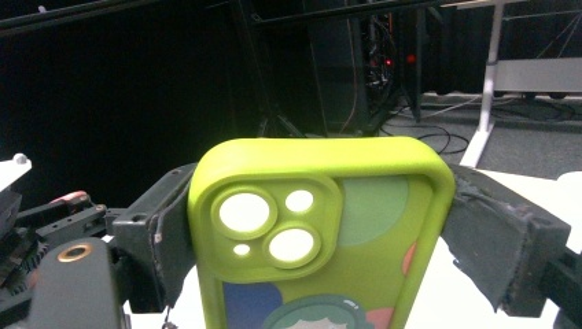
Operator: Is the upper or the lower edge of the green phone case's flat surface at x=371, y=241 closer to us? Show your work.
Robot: Normal (right, down, forward): x=0.12, y=0.40, z=-0.91
Result: the upper edge
